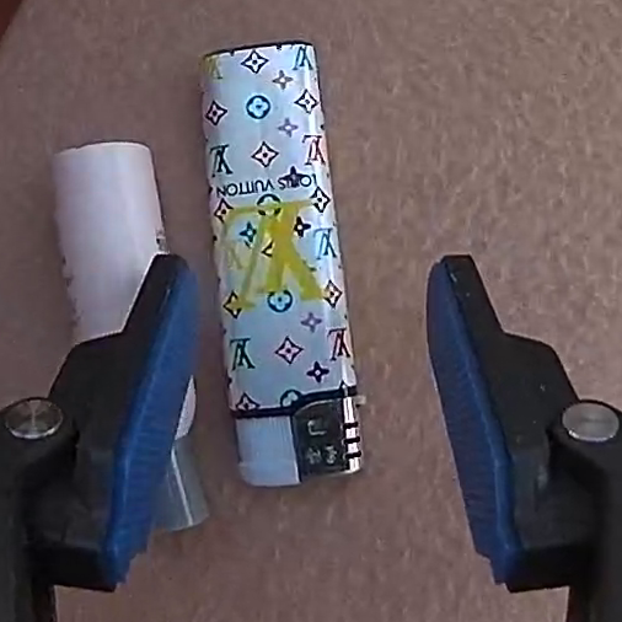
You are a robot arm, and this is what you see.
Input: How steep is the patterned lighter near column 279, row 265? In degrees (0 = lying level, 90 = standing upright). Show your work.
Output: Ends: upper column 256, row 45; lower column 305, row 483
Axis, lower to upper (right, down, forward): [-0.12, -0.99, -0.01]
Up: [-0.09, 0.01, -1.00]
Result: 1 deg
